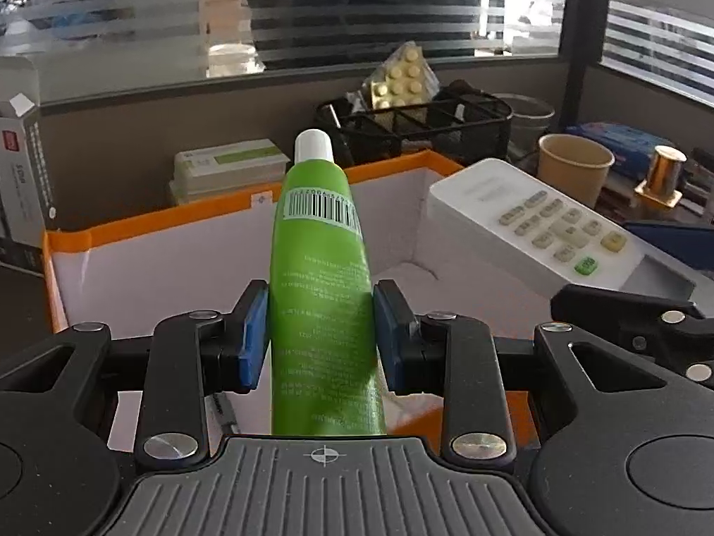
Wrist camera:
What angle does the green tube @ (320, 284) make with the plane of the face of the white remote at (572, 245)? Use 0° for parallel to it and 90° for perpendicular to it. 2°
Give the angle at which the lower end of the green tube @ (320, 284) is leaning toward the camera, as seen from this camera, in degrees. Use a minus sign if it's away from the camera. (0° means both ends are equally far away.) 43
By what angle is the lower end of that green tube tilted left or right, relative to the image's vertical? Right by 3°
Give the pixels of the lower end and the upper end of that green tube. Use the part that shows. (329, 437) and (313, 129)
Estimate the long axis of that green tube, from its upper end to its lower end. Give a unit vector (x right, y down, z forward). [0.09, 0.76, -0.65]
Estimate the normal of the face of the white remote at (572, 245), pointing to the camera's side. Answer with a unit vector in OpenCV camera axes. [0.06, -0.68, -0.73]
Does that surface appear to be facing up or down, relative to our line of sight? Up
